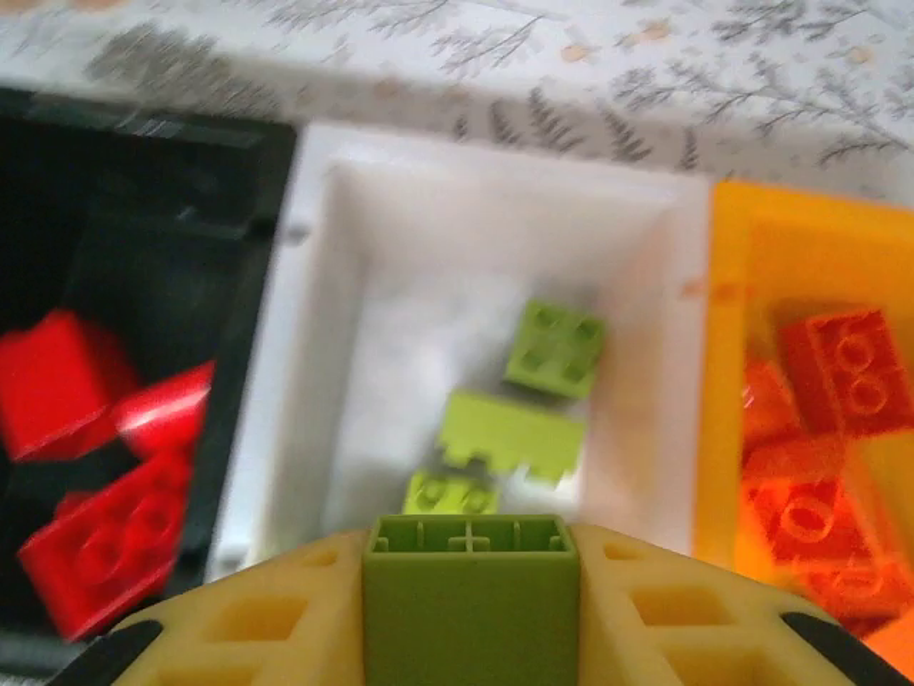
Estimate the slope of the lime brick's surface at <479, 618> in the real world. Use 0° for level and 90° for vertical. 16°
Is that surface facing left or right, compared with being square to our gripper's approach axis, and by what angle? 2° right
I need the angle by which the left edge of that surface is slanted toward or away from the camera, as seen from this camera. 4° toward
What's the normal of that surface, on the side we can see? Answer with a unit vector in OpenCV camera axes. x=0.03, y=0.07, z=-1.00
